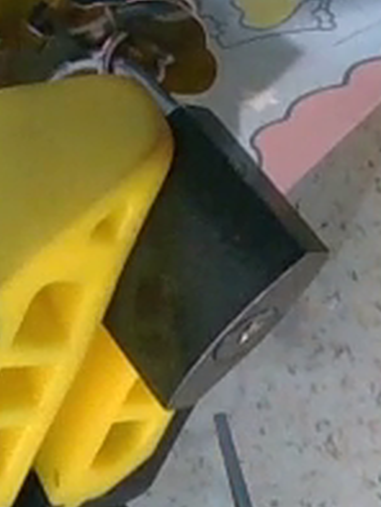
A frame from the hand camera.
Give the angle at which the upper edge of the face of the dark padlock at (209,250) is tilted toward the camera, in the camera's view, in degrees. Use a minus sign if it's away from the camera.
-5
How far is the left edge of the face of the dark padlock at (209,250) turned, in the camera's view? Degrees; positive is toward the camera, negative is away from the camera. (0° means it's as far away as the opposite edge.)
-33
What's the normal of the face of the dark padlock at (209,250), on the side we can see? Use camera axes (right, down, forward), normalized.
[-0.56, -0.07, -0.82]
